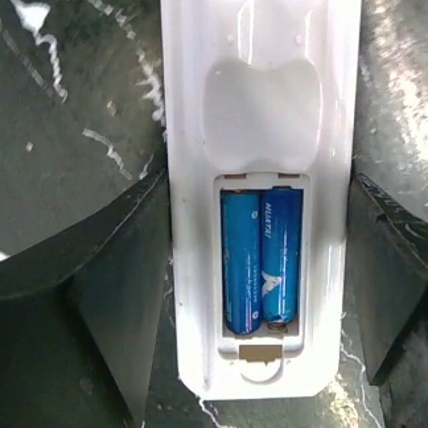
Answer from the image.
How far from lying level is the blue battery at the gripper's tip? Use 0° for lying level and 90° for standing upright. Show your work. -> Ends: upper (240, 191); lower (243, 333)
Axis, lower to upper (right, down, forward): (-0.04, -0.90, -0.44)
Up: (-0.12, 0.46, -0.88)
Result: 1 degree.
